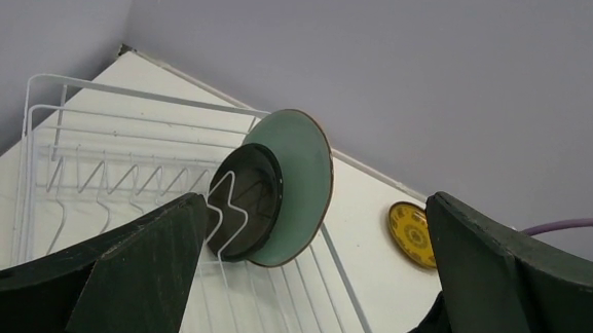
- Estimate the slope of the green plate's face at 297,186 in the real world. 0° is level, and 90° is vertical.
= 78°
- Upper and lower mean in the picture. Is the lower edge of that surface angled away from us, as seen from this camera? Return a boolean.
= false
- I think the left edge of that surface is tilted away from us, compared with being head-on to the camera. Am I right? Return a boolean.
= true
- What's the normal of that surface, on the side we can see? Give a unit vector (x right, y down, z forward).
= x=-0.71, y=-0.18, z=-0.68
